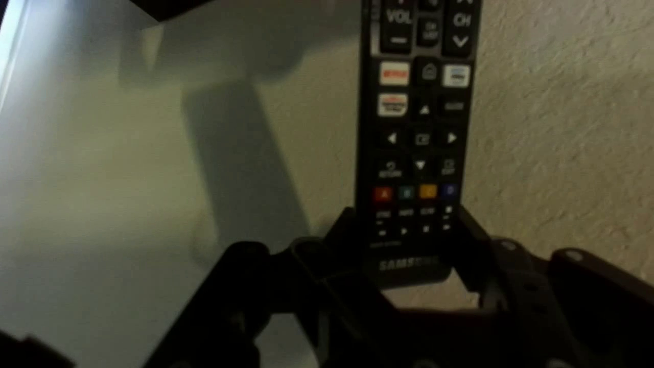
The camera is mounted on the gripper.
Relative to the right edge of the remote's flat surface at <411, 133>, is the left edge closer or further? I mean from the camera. Closer.
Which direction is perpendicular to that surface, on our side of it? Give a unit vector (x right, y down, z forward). x=0.19, y=0.22, z=-0.96
